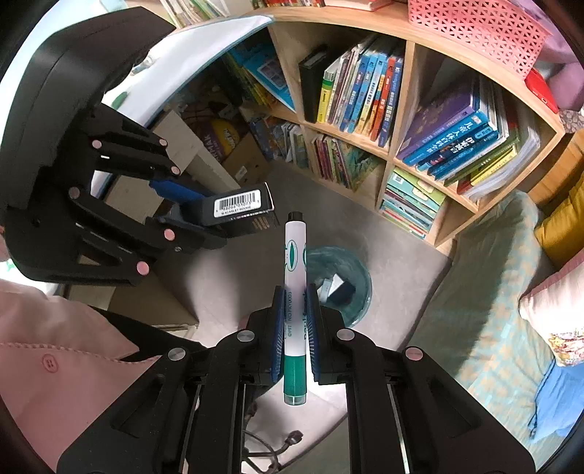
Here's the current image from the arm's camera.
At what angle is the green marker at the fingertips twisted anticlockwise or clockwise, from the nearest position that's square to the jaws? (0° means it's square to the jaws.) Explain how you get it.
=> Ends: upper x=295, y=211; lower x=295, y=406
Axis, lower to upper (right, down, forward): (0.01, -0.94, 0.35)
Fingers: (0.01, -0.25, 0.97)
Result: 0°
